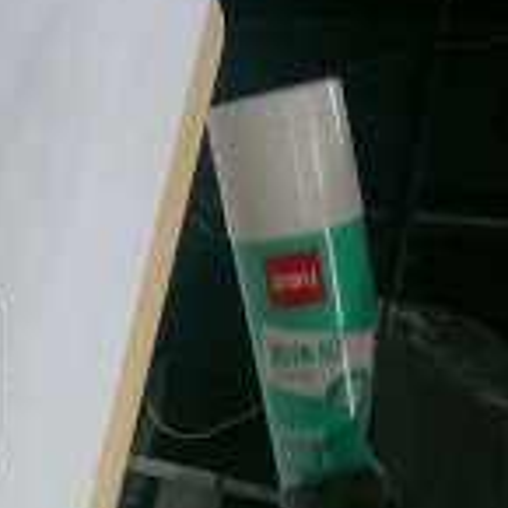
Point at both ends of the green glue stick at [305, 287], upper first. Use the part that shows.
[280, 89] and [330, 485]

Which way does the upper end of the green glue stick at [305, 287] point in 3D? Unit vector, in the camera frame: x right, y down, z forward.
(-0.14, -0.99, -0.10)

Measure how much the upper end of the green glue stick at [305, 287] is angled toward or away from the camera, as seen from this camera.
Toward by 9°.

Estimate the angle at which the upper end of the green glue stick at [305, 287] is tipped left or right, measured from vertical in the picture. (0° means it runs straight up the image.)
Left by 7°.

